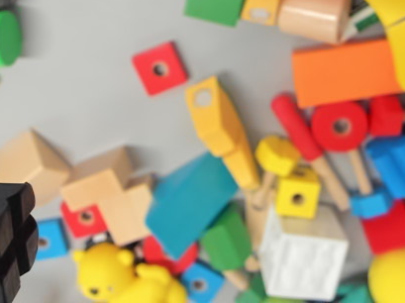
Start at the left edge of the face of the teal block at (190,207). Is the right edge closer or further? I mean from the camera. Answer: Further
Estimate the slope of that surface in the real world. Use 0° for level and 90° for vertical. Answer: 46°
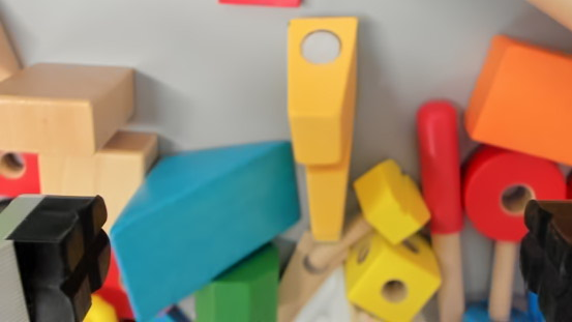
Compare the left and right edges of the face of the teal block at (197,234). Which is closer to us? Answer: Left
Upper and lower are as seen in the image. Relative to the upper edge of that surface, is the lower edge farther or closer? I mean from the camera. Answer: Farther
